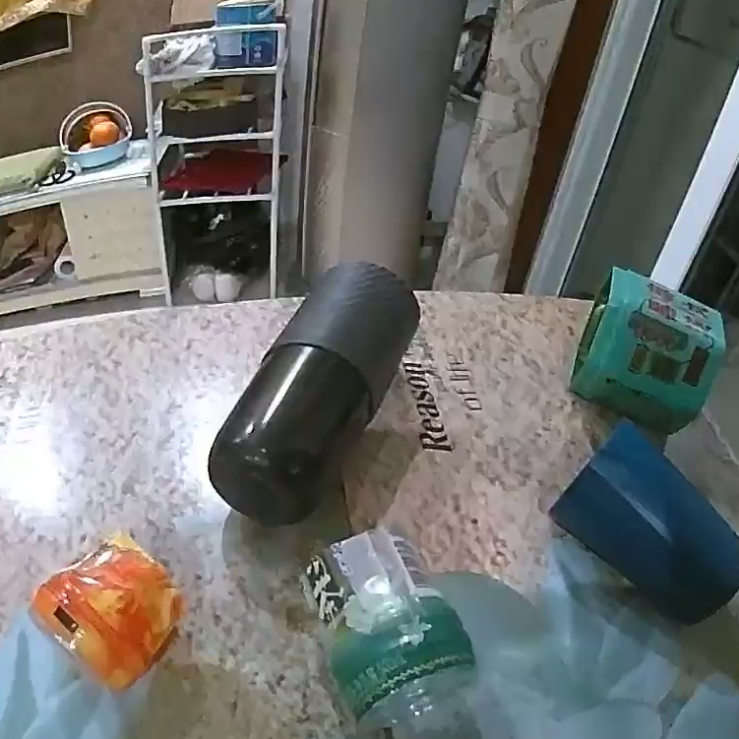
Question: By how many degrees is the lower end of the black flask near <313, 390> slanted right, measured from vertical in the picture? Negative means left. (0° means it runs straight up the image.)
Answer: -30

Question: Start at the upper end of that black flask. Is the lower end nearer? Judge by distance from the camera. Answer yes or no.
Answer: yes

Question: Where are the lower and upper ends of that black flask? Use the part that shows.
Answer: <244, 516> and <387, 268>

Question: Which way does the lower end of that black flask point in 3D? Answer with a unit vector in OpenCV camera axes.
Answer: x=-0.36, y=0.69, z=-0.62

